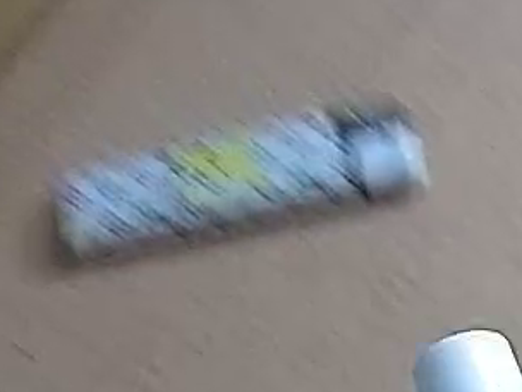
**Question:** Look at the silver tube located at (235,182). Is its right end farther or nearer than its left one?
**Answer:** Nearer.

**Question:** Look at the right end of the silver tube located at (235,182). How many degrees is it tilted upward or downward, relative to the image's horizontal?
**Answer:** Upward by 13 degrees.

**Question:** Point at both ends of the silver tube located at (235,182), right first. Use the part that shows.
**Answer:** (422,140) and (50,227)

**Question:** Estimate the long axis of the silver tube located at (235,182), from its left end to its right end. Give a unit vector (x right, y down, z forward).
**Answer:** [0.97, -0.21, -0.14]

